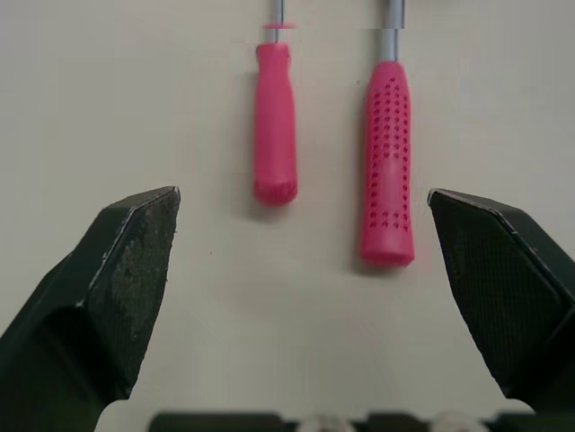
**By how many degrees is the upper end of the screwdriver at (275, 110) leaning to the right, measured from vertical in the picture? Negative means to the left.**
1

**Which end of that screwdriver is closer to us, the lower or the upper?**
The lower end.

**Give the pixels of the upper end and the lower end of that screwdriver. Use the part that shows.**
(276, 0) and (273, 205)

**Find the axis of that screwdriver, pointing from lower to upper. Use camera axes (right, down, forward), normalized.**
(0.00, -0.93, 0.36)

